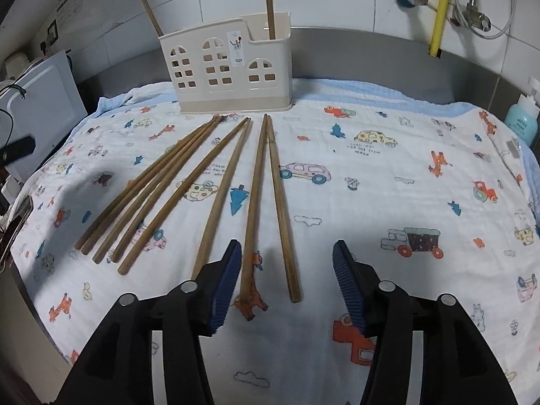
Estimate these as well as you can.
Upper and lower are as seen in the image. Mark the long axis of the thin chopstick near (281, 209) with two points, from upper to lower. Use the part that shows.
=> (268, 115) and (296, 302)
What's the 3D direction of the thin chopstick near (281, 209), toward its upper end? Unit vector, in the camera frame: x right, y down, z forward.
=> x=-0.08, y=-0.77, z=0.63
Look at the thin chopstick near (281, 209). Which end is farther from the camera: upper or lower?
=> Upper
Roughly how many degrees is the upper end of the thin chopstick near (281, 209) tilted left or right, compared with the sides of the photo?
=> 8 deg left
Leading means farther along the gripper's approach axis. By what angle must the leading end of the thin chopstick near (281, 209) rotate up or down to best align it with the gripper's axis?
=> Turn it 33 deg down
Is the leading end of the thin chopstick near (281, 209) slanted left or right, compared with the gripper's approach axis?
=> Left
